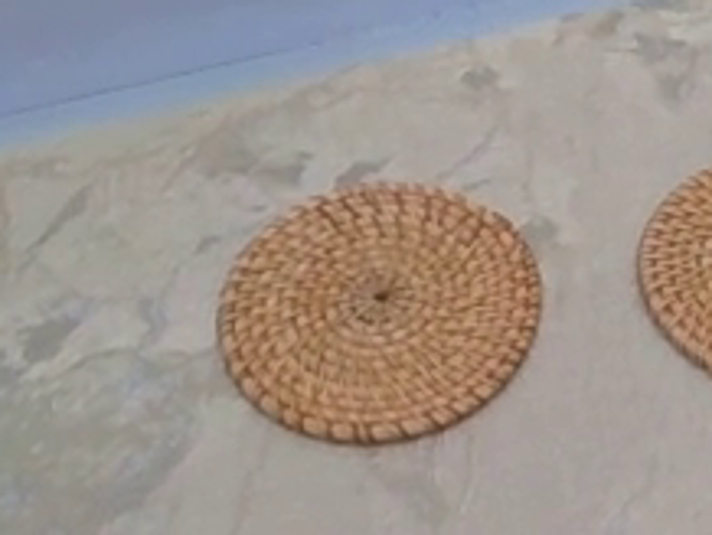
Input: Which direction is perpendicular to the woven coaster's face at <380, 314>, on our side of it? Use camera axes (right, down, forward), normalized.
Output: (-0.18, -0.66, -0.73)
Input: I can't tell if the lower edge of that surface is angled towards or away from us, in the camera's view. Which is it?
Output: Towards.
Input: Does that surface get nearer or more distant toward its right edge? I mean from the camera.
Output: Nearer.
